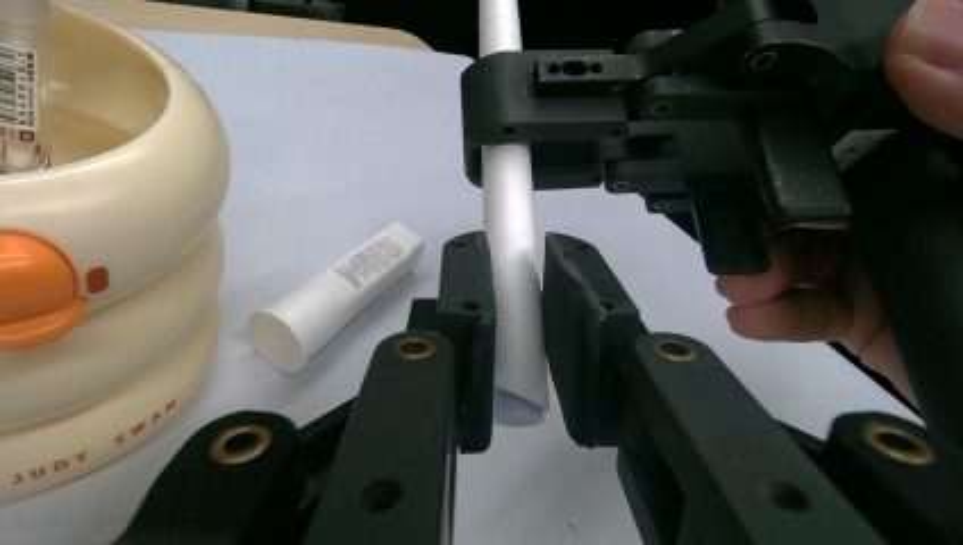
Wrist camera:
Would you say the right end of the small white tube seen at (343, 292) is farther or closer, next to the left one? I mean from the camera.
Farther.
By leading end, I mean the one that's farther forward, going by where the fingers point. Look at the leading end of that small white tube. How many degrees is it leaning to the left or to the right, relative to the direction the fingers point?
24 degrees to the right.
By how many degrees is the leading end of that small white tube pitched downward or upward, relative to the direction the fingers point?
12 degrees upward.
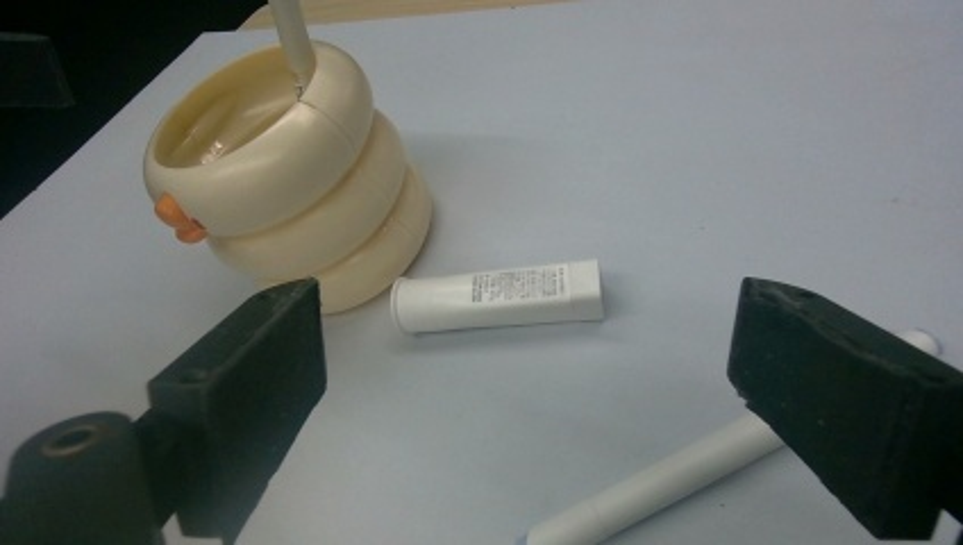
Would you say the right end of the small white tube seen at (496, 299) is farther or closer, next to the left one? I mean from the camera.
Closer.
